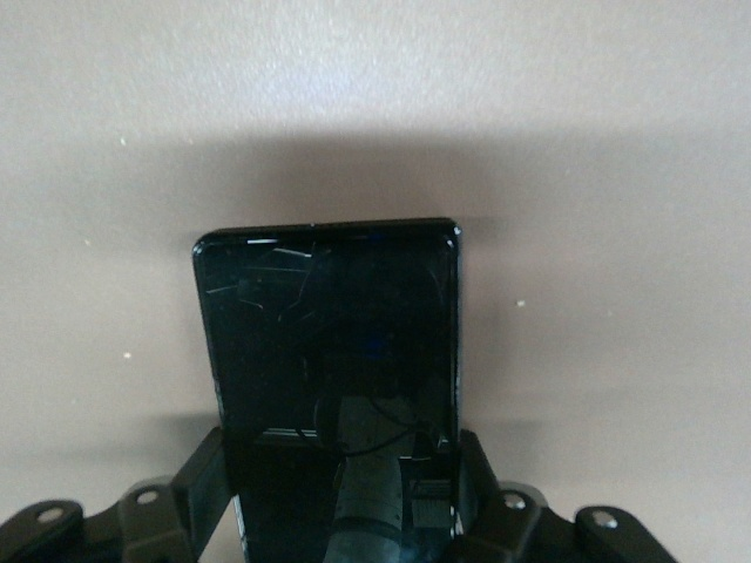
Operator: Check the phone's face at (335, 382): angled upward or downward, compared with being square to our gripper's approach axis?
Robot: downward
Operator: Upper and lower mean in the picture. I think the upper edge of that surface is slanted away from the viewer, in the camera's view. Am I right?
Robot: nope
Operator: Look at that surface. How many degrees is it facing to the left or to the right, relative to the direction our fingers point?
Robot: 3° to the left
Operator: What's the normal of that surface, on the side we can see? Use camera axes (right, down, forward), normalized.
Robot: [-0.05, 0.28, -0.96]
